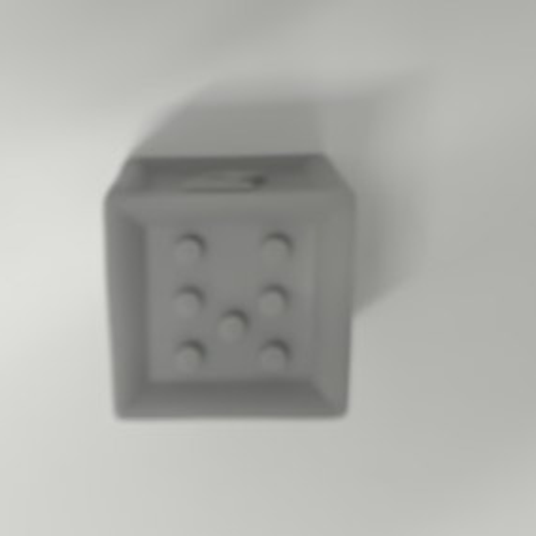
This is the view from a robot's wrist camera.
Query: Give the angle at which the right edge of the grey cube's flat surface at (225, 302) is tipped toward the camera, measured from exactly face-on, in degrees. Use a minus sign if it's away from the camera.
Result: -2
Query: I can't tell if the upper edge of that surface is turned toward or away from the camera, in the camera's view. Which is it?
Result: Toward.
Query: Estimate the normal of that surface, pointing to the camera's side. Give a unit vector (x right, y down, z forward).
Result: (0.07, 0.28, -0.96)
